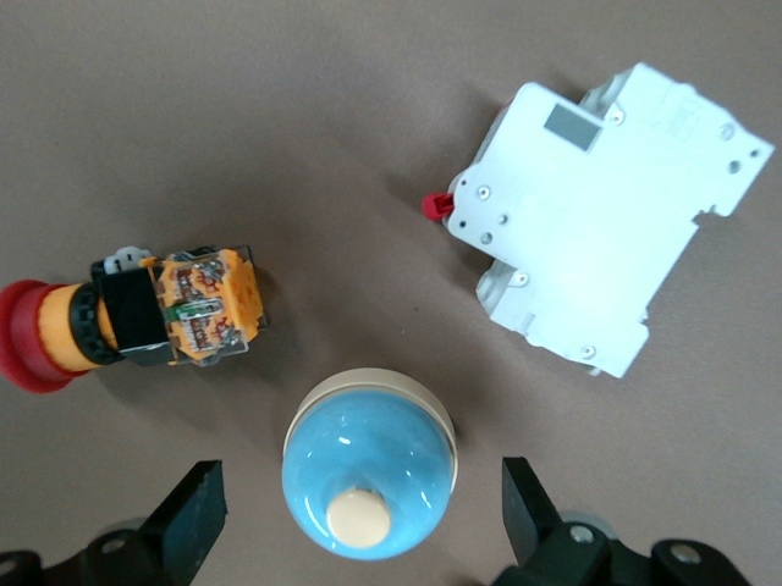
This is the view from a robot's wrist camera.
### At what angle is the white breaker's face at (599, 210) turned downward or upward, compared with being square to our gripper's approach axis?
5 deg down.

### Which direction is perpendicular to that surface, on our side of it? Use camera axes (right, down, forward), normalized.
x=-0.06, y=0.19, z=-0.98

